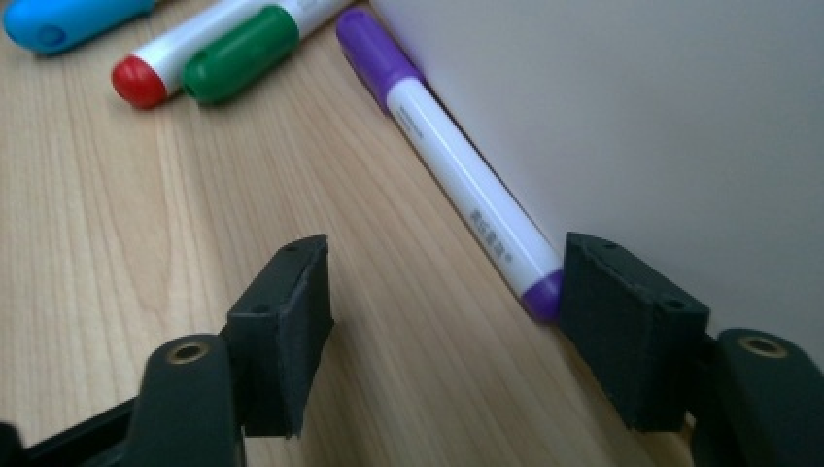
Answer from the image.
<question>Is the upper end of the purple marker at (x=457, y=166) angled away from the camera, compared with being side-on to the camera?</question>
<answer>yes</answer>
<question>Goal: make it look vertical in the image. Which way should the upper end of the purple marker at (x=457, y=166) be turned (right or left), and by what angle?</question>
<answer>turn it right by 36°</answer>
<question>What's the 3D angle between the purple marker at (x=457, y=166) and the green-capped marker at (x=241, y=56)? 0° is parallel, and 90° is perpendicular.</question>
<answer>60°</answer>
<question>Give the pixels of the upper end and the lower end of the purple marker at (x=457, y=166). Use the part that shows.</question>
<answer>(x=345, y=12) and (x=563, y=313)</answer>
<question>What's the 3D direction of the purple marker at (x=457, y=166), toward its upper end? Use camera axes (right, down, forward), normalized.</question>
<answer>[-0.48, -0.78, 0.40]</answer>
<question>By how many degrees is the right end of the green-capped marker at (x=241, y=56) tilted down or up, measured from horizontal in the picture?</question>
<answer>up by 31°</answer>
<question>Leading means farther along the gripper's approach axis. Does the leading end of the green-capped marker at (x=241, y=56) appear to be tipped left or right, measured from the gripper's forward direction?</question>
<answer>right</answer>
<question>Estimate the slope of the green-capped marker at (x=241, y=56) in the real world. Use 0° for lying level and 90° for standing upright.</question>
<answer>2°</answer>
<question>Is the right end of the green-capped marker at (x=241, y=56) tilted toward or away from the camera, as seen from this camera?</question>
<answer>away</answer>
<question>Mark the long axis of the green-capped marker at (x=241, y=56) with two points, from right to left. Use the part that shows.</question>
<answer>(x=295, y=24) and (x=185, y=90)</answer>
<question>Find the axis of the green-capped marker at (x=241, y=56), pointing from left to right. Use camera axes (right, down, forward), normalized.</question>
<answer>[0.50, -0.66, 0.55]</answer>
